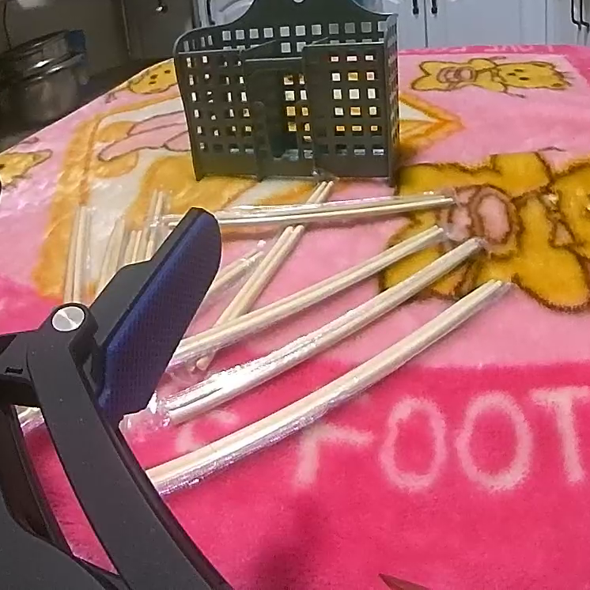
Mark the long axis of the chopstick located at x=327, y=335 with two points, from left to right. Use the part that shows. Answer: x=167, y=413 and x=482, y=241
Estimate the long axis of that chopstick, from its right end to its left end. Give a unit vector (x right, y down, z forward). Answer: (-0.85, 0.43, -0.31)
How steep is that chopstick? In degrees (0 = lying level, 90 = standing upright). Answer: 0 deg
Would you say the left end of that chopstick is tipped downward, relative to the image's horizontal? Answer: yes
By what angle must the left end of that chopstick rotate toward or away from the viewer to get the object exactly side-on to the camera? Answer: turn it 22 deg away from the viewer
